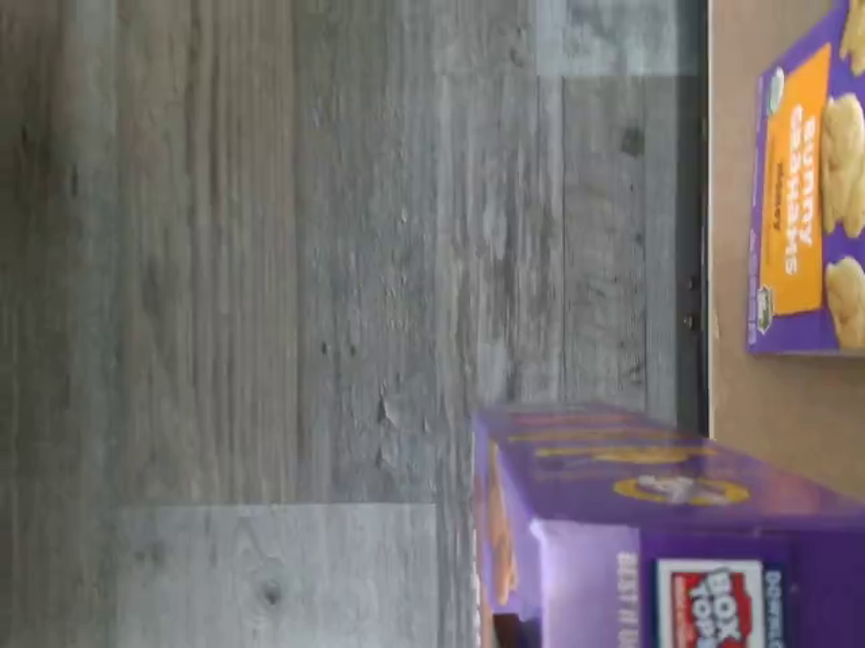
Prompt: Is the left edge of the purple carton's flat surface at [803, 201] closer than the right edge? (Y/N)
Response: N

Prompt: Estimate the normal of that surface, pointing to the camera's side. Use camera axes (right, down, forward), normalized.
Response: (-1.00, -0.03, 0.03)

